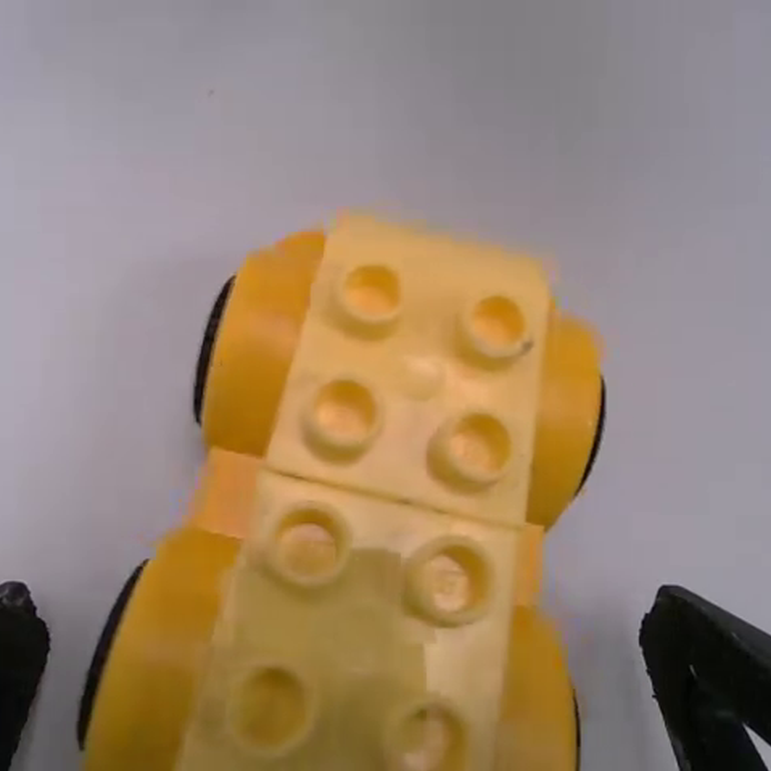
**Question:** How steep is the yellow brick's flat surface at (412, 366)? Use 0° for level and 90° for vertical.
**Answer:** 1 deg

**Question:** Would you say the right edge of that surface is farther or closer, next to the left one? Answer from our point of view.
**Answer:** farther

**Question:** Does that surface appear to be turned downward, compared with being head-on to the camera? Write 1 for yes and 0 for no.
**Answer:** 0

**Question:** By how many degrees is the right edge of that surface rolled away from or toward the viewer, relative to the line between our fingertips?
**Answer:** 6 deg away from the viewer

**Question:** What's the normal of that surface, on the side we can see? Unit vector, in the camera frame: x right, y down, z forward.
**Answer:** x=0.17, y=-0.39, z=-0.91

